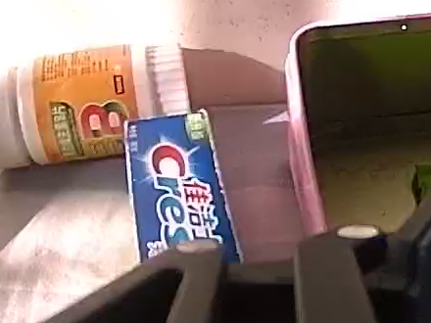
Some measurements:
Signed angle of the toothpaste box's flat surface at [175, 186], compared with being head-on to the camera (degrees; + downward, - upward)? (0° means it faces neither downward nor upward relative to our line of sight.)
-48
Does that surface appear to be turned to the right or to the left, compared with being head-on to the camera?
To the left
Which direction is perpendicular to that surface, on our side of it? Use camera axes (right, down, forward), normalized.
[-0.10, -0.76, -0.65]
